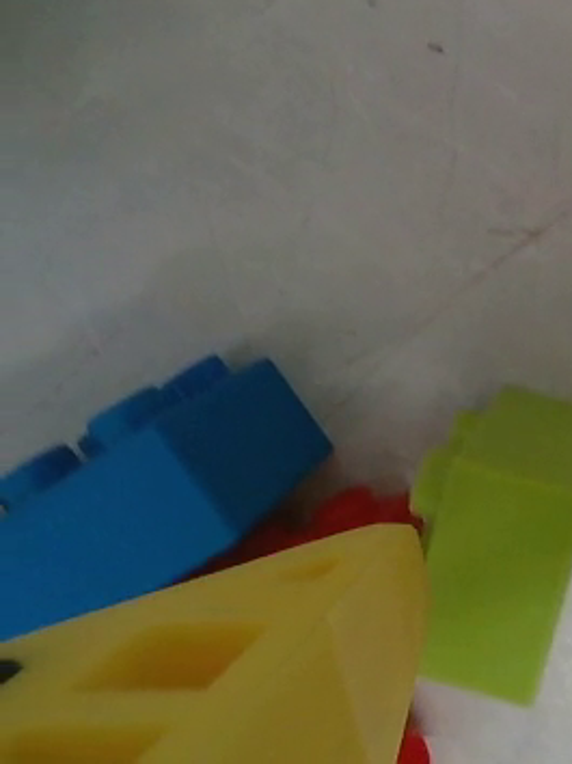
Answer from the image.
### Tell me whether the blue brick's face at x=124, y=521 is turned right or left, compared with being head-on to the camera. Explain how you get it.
Normal (right, down, forward): (-0.42, 0.27, -0.87)
Result: Left

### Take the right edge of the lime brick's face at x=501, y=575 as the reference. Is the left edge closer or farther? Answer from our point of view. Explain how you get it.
Normal (right, down, forward): (-0.42, 0.27, -0.87)
Result: Farther

